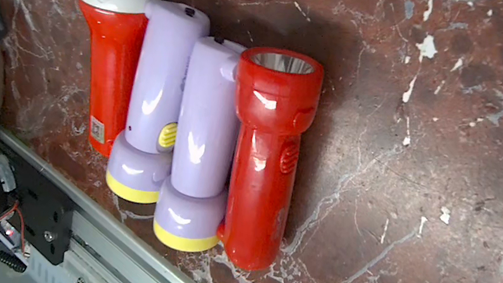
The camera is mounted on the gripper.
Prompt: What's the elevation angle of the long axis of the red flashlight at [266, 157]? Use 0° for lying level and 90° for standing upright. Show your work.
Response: Ends: upper [283, 49]; lower [249, 270]
Axis, lower to upper (right, down, forward): x=0.12, y=-0.86, z=-0.50
Up: x=-0.57, y=0.25, z=-0.78
Result: 6°

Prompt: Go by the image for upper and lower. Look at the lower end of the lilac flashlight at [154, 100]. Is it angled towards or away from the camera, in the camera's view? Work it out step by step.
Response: Ends: lower [130, 201]; upper [177, 2]
Axis, upper to lower (right, down, forward): x=-0.30, y=0.87, z=0.40
Result: away

